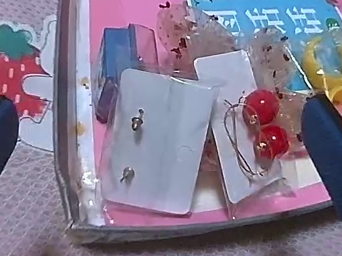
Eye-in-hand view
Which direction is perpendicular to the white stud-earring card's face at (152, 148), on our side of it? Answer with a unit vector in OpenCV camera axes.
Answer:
[-0.05, 0.30, -0.95]
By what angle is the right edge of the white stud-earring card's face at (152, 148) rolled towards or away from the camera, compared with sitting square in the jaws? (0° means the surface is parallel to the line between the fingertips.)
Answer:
towards by 6 degrees
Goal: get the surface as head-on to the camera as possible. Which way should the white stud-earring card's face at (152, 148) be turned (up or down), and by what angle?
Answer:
turn it up by 20 degrees
